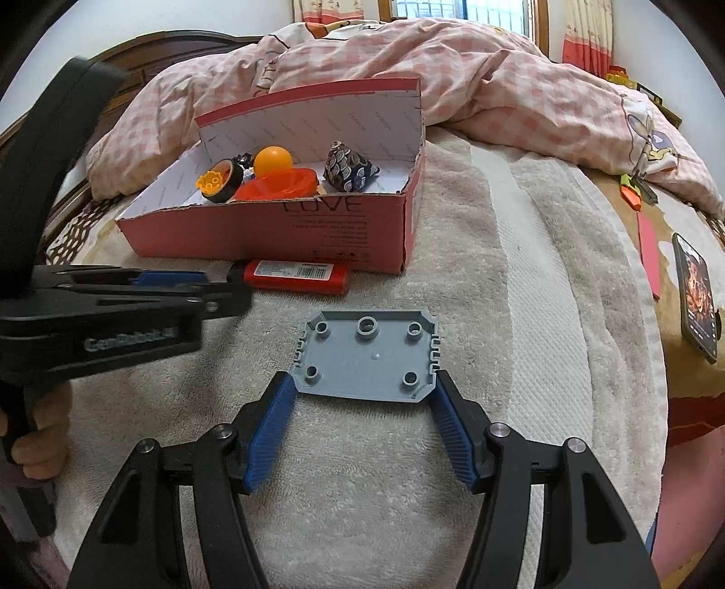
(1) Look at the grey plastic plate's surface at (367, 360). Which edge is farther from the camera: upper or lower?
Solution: the upper edge
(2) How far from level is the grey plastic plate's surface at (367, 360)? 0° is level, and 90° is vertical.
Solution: 4°
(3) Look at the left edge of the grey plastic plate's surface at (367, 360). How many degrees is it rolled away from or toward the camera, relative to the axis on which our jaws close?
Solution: away from the camera by 10°
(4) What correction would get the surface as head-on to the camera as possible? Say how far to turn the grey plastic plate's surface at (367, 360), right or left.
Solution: turn it right by 10°
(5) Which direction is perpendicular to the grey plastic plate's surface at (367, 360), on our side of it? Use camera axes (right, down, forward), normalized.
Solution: [-0.18, -0.64, -0.75]
